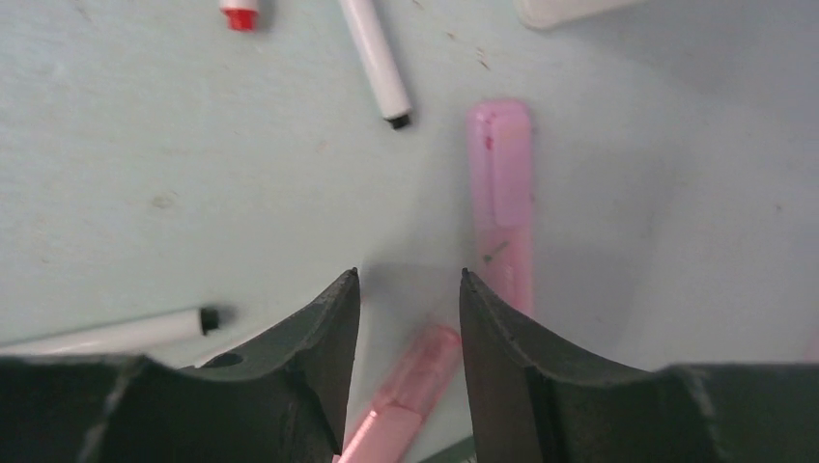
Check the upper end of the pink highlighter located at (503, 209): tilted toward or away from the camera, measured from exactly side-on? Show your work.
Ends: upper (497, 100); lower (509, 316)
Axis, lower to upper (right, down, forward): (-0.14, -0.91, -0.39)
Result: toward

